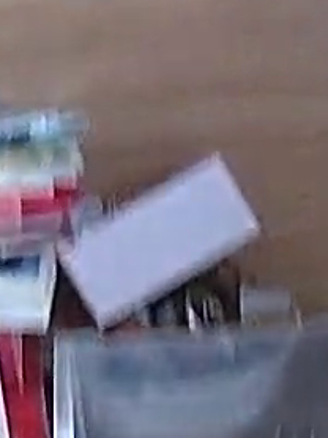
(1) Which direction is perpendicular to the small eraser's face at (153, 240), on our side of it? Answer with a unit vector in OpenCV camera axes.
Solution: (0.05, 0.09, -0.99)
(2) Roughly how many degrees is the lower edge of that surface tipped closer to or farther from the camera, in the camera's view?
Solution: farther by 6°
